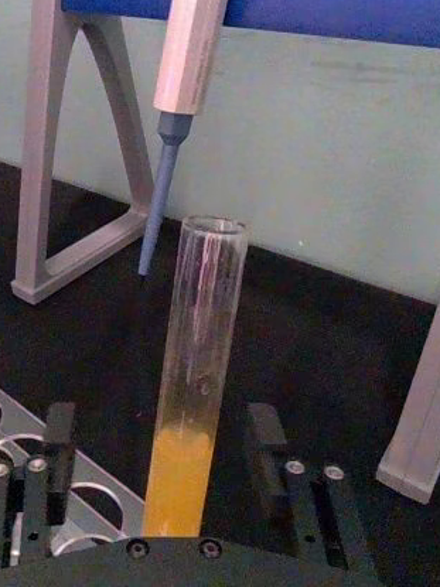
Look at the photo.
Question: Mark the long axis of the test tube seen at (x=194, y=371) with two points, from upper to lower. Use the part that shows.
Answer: (x=216, y=217) and (x=170, y=540)

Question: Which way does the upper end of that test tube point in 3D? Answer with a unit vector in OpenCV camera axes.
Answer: (0.14, -0.92, -0.37)

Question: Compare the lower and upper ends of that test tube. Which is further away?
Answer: lower

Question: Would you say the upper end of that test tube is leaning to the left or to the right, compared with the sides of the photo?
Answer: right

